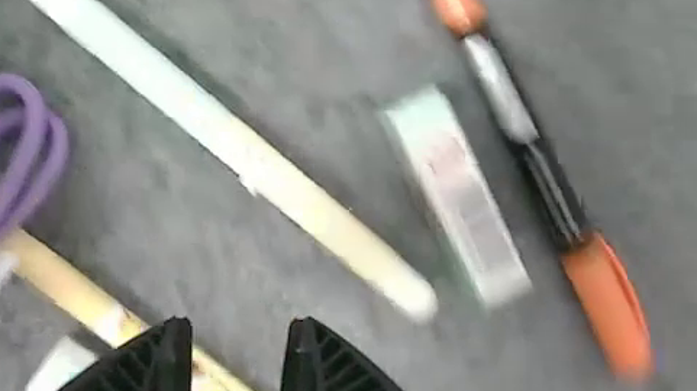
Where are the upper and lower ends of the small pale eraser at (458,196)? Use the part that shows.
(406,98) and (513,298)
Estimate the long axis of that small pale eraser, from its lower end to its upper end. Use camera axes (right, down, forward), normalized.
x=-0.48, y=-0.86, z=-0.17
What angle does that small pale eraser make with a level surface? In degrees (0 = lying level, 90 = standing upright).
1°
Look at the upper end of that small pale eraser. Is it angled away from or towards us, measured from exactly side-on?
towards us
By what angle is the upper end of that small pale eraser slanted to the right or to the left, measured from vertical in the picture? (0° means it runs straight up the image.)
to the left by 28°
